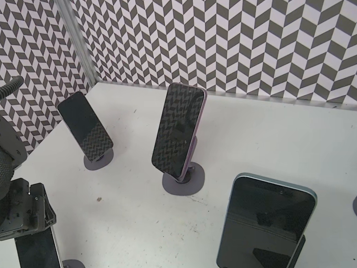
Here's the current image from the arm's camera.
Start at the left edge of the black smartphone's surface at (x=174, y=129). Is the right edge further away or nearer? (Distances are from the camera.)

Nearer.

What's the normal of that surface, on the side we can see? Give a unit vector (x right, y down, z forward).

[-0.58, 0.10, -0.81]

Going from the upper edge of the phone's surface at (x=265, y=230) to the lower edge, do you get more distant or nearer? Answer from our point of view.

More distant.

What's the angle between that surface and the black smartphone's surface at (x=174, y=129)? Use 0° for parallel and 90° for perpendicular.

21 degrees.

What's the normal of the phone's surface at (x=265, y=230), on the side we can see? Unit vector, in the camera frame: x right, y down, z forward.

[-0.36, 0.39, -0.85]

